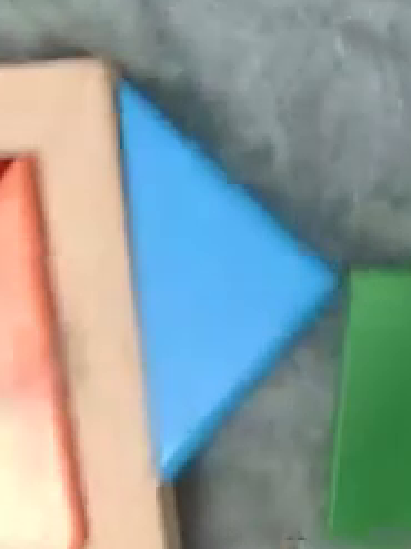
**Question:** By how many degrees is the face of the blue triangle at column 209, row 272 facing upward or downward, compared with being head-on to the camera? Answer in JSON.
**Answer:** {"direction": "down", "degrees": 4}

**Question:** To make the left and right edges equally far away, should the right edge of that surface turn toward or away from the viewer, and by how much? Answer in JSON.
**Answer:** {"turn": "away", "degrees": 13}

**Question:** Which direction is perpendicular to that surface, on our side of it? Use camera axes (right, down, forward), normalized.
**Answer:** (-0.23, 0.07, -0.97)

